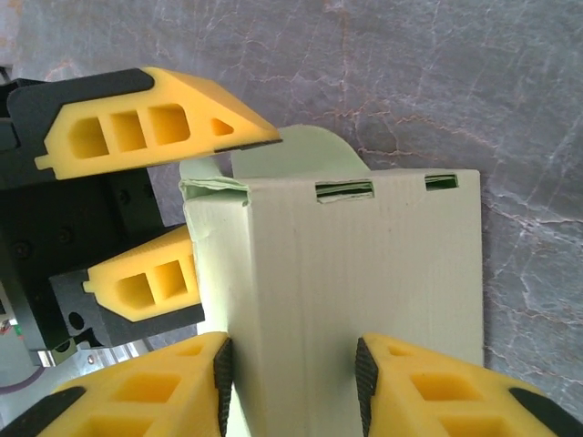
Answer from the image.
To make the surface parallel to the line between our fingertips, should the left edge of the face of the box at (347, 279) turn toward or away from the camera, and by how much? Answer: turn it 36° away from the camera
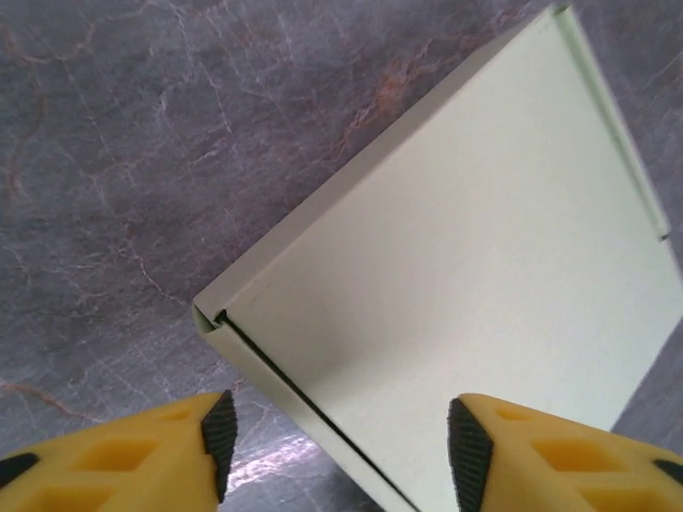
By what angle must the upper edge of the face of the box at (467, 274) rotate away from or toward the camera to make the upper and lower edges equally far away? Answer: turn it 7° away from the camera
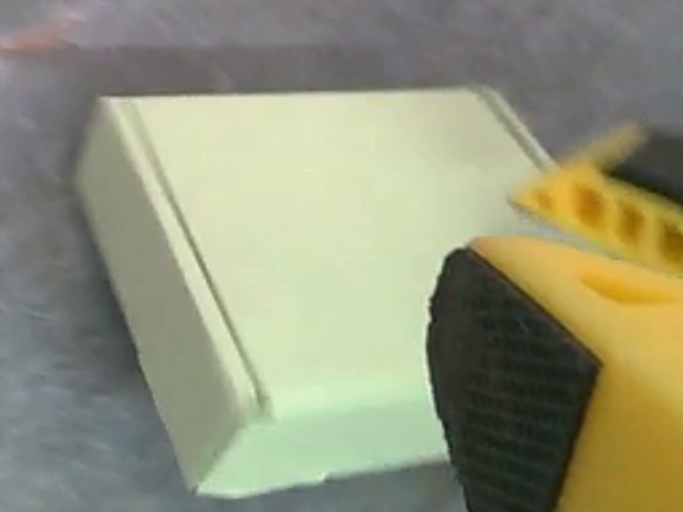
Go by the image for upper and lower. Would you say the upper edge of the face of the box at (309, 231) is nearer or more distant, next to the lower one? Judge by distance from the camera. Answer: more distant
